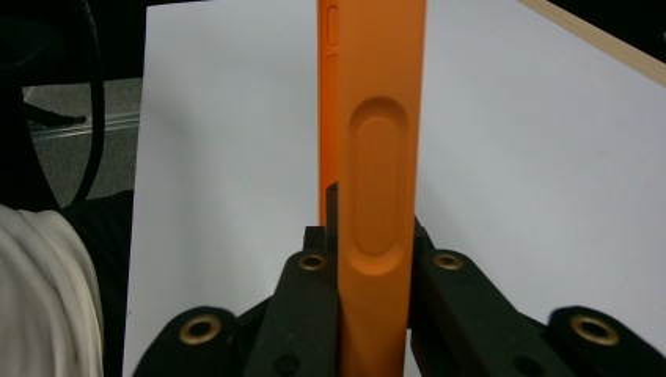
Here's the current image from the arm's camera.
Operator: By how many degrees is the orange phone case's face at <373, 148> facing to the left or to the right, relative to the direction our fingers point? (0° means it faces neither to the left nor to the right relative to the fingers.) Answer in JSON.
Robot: {"direction": "none", "degrees": 0}
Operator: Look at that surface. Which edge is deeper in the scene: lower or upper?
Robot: Lower
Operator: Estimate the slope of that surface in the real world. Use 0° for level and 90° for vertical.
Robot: 58°
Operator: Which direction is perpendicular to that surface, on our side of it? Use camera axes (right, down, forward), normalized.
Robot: (0.01, 0.29, -0.96)
